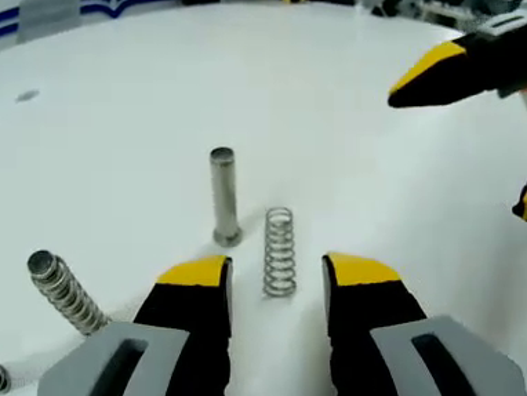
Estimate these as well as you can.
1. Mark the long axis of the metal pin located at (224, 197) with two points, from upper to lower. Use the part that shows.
(221, 148) and (229, 246)
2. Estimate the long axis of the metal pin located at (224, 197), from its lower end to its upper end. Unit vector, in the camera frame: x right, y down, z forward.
x=0.03, y=-0.72, z=-0.69
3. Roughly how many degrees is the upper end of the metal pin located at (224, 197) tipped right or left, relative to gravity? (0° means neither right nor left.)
1 deg left
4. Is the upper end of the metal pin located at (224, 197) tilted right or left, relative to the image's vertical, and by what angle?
5 deg left
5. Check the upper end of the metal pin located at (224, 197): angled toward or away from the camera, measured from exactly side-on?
Toward
